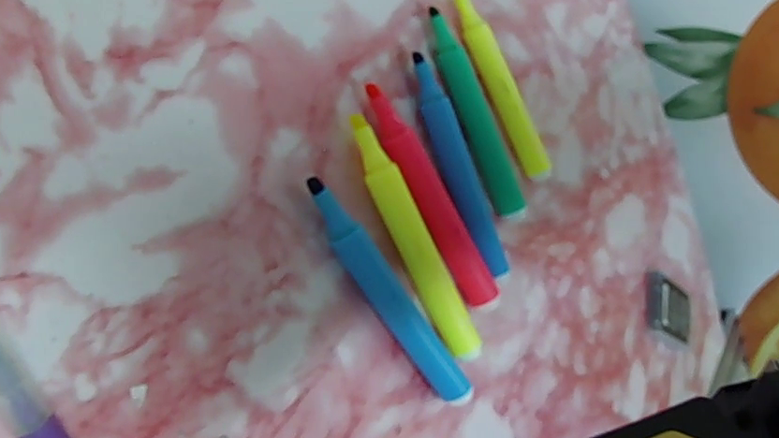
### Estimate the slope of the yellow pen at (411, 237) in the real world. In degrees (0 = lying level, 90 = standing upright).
1 deg.

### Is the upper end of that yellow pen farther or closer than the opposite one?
Closer.

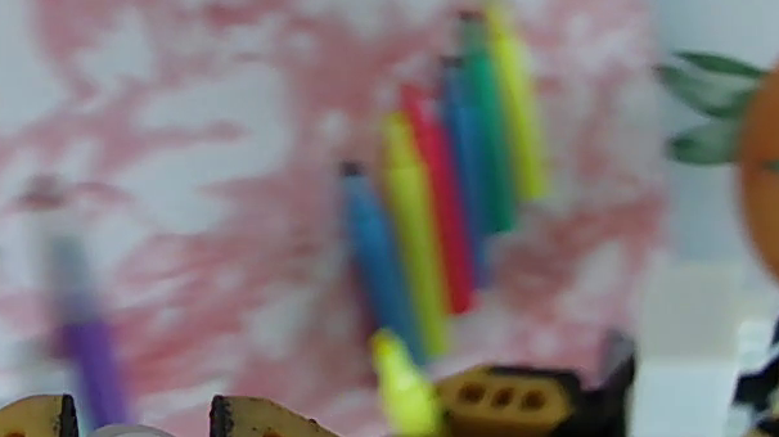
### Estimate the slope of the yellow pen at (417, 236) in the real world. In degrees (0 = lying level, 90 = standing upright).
2 deg.

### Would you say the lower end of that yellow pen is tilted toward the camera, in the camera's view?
No.

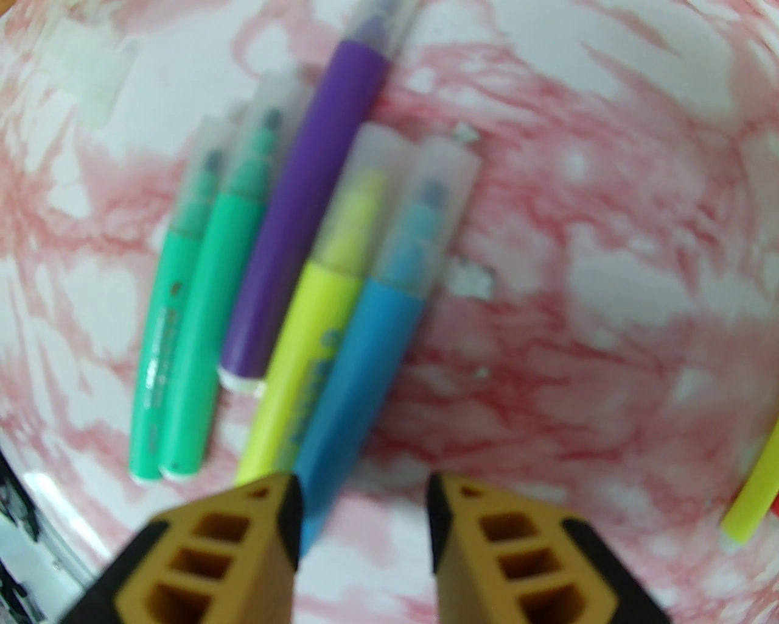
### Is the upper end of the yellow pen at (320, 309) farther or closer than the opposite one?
Closer.

